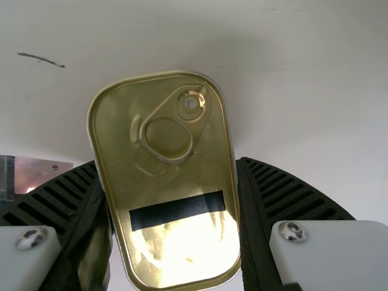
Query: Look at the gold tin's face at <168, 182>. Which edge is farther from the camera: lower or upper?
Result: Lower.
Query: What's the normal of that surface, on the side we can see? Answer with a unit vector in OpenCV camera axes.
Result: x=0.11, y=0.13, z=-0.99
